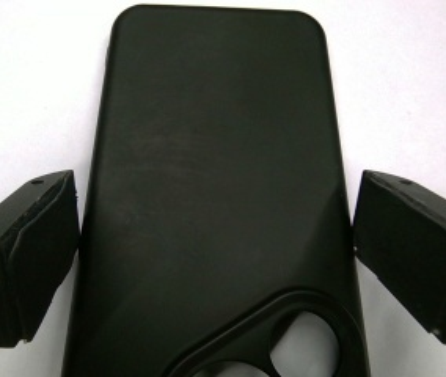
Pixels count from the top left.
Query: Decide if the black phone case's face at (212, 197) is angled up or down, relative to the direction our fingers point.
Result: up
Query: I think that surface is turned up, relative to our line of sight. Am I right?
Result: yes
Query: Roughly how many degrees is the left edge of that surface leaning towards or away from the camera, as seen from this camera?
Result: towards by 5°
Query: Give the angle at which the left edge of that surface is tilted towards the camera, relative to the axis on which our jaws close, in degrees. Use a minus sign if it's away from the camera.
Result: 2
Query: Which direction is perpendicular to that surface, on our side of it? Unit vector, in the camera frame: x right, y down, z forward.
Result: [0.12, -0.33, -0.94]
